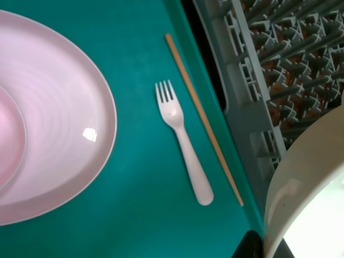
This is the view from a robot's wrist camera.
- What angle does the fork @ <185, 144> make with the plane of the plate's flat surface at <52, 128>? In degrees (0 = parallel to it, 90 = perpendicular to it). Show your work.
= Ends: upper <160, 82>; lower <208, 204>
Axis, lower to upper (right, down, forward): [-0.34, -0.94, 0.00]
Other normal: [0.21, -0.07, -0.97]
Result: 1°
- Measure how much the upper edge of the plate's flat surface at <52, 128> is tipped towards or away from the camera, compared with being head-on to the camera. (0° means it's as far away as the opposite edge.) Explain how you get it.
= Normal (right, down, forward): [0.21, -0.07, -0.97]
Result: Away from the camera by 4°
